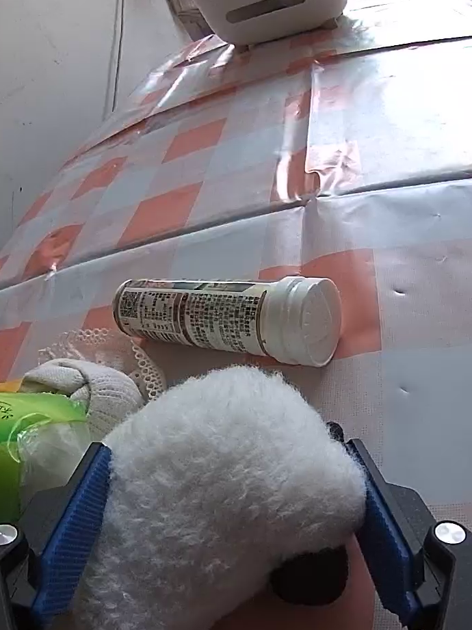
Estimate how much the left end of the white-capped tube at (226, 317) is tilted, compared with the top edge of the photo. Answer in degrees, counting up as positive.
6
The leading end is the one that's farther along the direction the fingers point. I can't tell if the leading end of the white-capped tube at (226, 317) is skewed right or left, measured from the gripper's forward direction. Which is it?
left
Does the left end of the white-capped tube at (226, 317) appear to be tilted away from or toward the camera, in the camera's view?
away from the camera
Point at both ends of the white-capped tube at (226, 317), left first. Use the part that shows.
(111, 305) and (341, 331)
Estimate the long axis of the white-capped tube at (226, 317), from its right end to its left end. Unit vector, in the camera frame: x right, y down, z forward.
x=-0.83, y=-0.09, z=0.56
